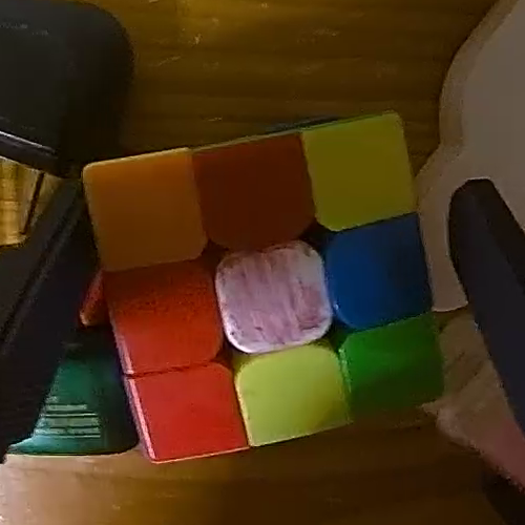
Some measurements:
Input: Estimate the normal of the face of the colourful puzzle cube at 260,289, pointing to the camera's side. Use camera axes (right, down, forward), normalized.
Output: [0.11, 0.18, -0.98]
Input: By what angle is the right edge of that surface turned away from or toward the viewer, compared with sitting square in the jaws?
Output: away from the viewer by 6 degrees
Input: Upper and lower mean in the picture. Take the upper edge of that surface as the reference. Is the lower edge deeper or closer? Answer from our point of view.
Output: deeper
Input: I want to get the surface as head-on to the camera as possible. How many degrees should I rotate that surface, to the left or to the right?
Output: turn it to the left by 6 degrees
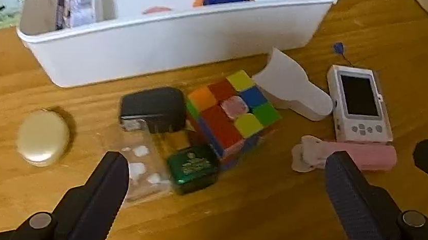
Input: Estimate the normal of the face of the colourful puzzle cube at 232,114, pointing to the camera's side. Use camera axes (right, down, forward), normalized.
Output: [0.08, -0.47, -0.88]
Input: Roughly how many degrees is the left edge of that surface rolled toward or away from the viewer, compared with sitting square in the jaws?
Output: toward the viewer by 5 degrees
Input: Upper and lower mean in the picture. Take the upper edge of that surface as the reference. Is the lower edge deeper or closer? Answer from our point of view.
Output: closer
